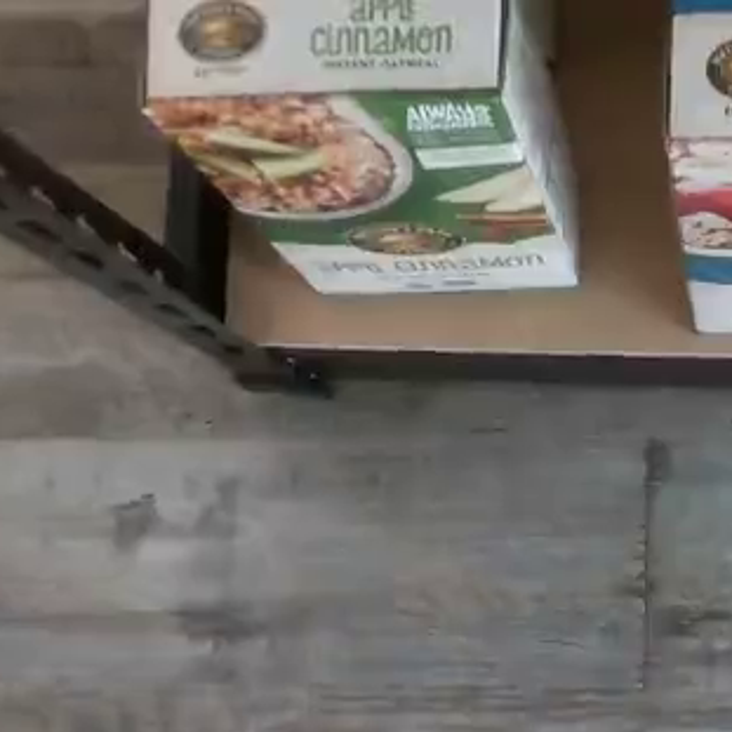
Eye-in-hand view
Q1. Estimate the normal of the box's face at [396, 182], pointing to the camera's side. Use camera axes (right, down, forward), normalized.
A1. x=-0.03, y=0.96, z=-0.27

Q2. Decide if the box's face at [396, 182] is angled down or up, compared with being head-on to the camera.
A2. down

